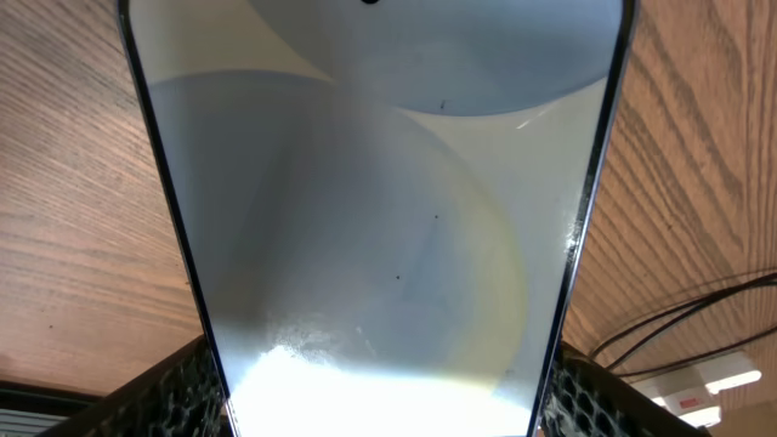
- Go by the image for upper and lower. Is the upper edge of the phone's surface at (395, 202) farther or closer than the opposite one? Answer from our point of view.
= Closer.
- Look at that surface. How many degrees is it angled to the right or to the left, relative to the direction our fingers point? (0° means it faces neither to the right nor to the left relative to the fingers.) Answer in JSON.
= {"direction": "left", "degrees": 1}
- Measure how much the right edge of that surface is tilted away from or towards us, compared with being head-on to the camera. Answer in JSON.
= {"direction": "towards", "degrees": 1}
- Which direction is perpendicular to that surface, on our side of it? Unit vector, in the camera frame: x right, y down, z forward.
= [-0.03, 0.40, -0.92]
